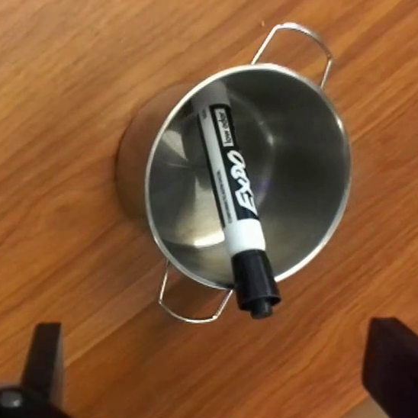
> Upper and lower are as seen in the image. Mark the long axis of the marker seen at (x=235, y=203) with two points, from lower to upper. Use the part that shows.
(x=260, y=318) and (x=209, y=84)
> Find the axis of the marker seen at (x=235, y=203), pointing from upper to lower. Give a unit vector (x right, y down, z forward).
[0.18, 0.88, -0.44]
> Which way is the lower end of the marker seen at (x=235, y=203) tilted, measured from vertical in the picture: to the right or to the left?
right
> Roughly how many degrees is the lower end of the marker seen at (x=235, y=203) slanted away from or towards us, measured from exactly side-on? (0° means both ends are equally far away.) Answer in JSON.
{"direction": "towards", "degrees": 27}
